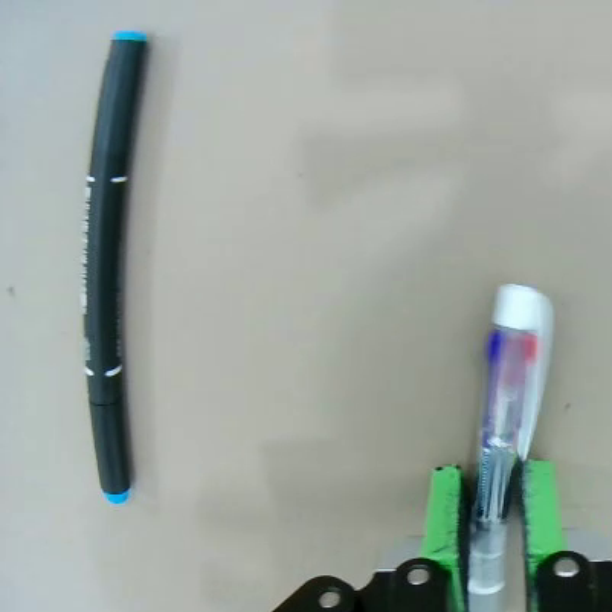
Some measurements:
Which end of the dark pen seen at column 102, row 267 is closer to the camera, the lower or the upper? The upper end.
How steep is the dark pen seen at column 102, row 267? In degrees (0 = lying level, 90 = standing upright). 0°.
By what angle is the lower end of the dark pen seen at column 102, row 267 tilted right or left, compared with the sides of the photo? 2° left.
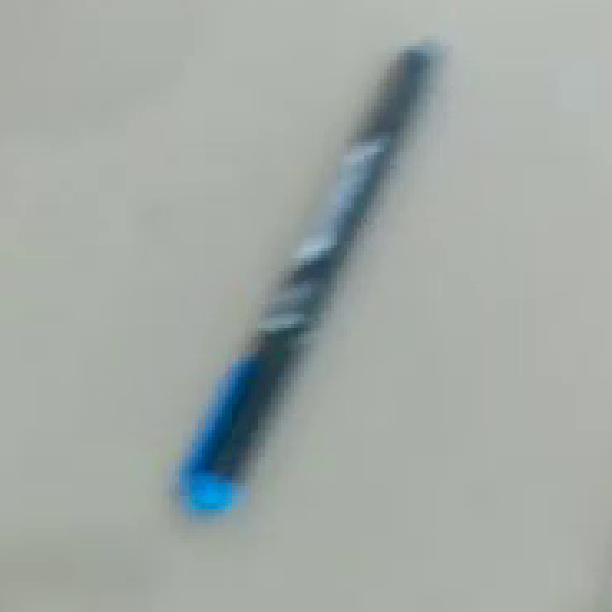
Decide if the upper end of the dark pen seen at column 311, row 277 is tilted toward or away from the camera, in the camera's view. Away from the camera.
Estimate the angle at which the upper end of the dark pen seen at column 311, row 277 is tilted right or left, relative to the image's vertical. 26° right.
